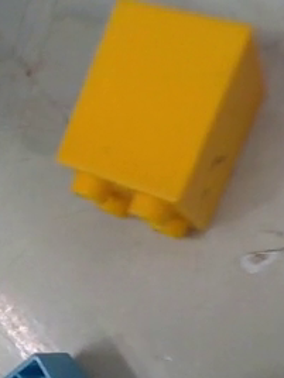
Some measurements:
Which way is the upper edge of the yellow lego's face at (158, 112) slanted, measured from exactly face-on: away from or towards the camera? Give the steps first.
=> Normal (right, down, forward): (-0.28, -0.25, -0.92)
Result: away from the camera
